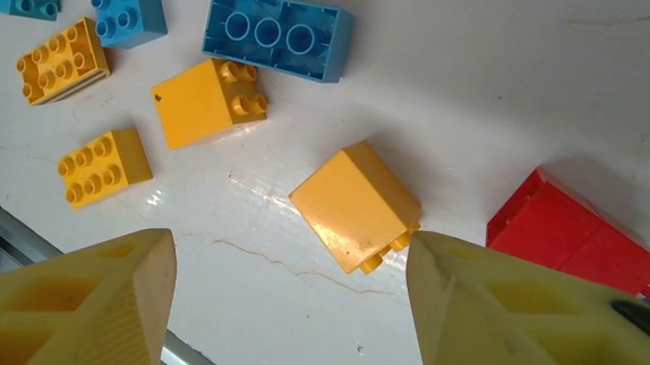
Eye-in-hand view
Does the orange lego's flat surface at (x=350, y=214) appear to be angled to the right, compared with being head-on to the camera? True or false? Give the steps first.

Normal (right, down, forward): [-0.35, 0.19, -0.92]
Result: False.

